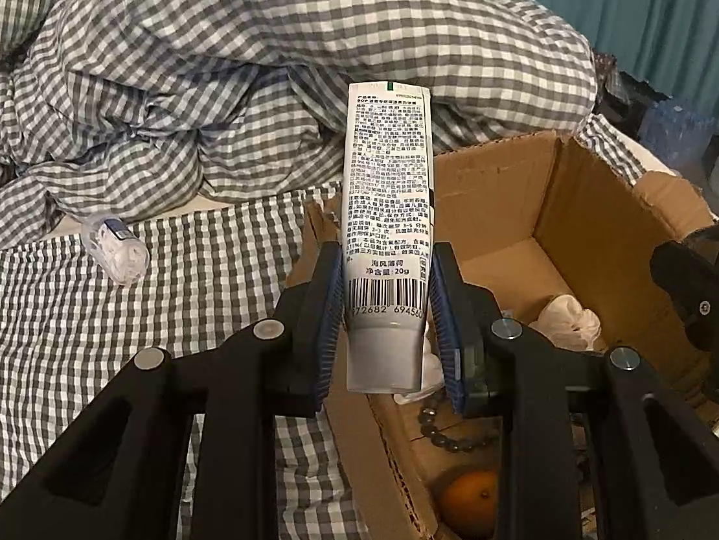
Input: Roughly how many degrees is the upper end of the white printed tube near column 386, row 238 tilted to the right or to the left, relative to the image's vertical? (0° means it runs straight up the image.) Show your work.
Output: Ends: upper column 387, row 82; lower column 384, row 393
Result: To the right by 1 degree.
